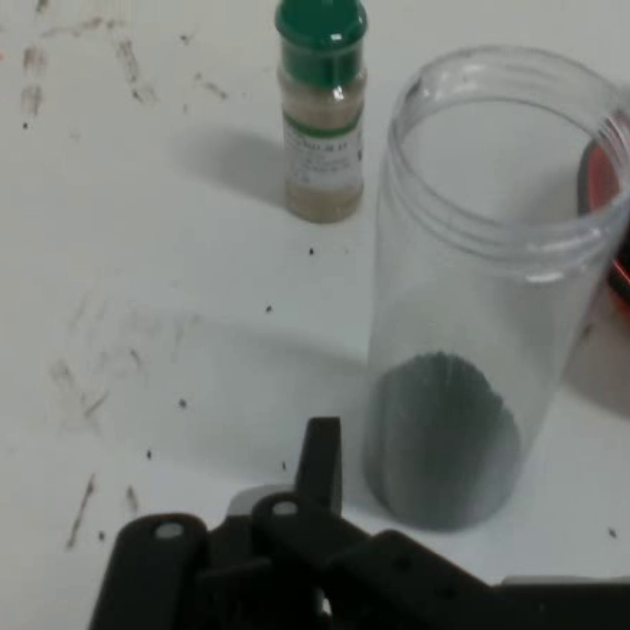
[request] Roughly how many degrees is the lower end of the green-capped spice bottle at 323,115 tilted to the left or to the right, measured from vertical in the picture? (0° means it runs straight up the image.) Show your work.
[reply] Ends: lower 325,222; upper 321,0
Result: 1° to the right
